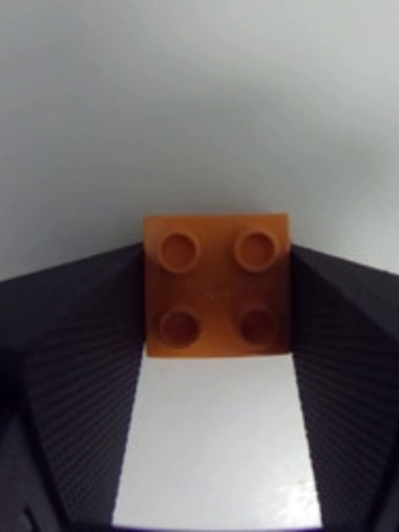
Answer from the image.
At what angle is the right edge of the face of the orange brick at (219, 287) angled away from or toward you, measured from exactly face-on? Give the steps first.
Normal (right, down, forward): (-0.05, 0.10, -0.99)
Result: 1° toward
